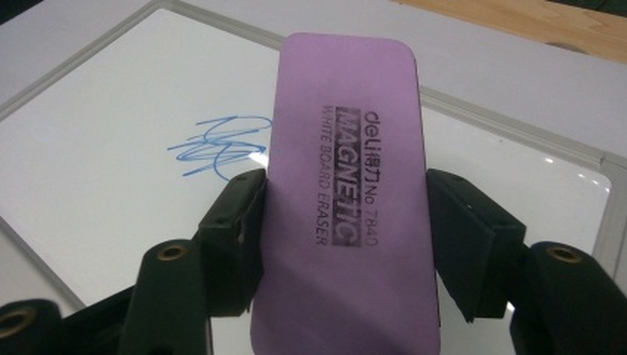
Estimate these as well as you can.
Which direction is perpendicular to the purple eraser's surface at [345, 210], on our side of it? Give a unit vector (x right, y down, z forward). (-0.02, -0.29, -0.96)
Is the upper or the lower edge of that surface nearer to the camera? Lower.
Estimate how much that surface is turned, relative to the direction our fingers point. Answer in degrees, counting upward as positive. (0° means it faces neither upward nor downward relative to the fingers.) 35
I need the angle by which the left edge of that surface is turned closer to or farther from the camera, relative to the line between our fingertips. Farther by 2°.
